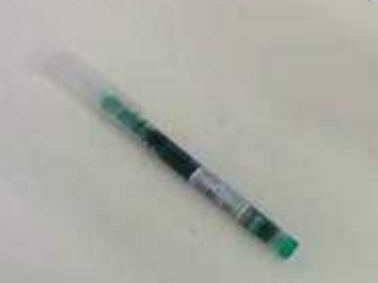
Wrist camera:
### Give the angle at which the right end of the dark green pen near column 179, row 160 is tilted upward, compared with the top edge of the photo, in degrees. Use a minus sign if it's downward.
-39

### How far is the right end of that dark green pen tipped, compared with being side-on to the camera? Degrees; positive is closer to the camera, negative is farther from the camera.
17

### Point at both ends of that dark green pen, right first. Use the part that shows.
column 293, row 254 and column 52, row 56

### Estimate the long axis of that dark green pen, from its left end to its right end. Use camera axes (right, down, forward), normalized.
x=0.72, y=0.63, z=-0.29

